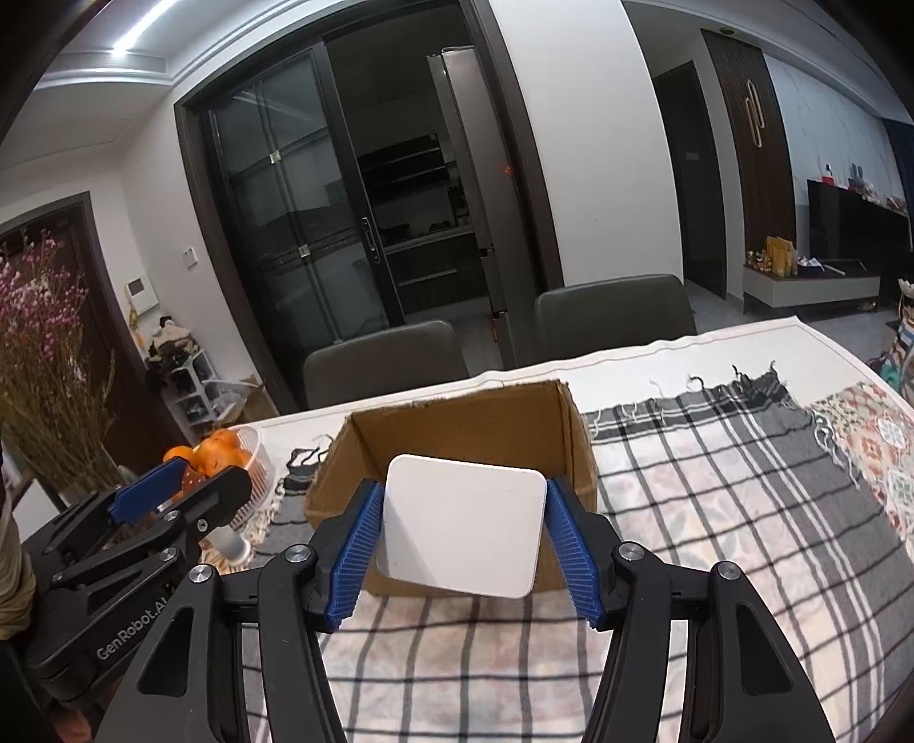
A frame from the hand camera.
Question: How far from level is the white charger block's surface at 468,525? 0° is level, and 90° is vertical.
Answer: 30 degrees.

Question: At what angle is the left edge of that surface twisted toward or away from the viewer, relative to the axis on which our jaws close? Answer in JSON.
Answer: {"direction": "away", "degrees": 8}

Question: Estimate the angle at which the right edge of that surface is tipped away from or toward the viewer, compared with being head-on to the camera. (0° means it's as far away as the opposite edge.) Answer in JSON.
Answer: {"direction": "toward", "degrees": 7}

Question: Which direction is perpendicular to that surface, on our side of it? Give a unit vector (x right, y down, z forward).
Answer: x=-0.14, y=-0.53, z=-0.84

